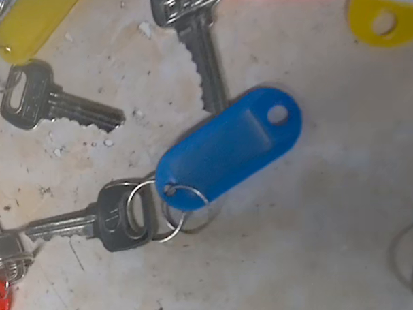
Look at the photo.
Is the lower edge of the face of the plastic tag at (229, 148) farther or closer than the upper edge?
Closer.
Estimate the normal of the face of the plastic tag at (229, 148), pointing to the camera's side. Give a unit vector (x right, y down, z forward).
x=0.04, y=-0.17, z=-0.98
